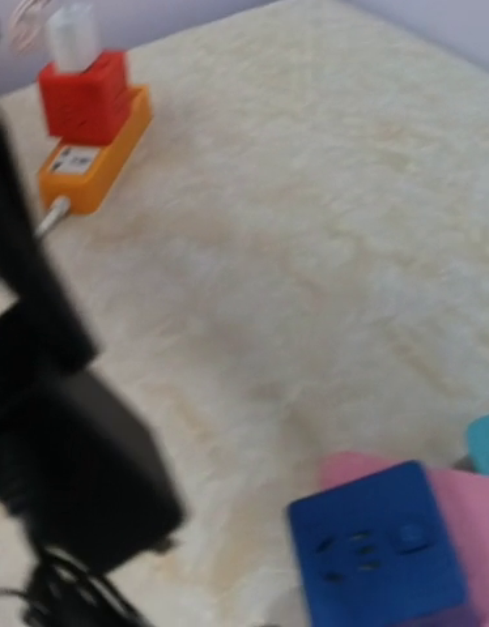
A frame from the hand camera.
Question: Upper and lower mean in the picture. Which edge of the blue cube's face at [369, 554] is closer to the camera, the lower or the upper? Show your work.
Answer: Normal (right, down, forward): x=-0.35, y=-0.59, z=-0.72
Result: lower

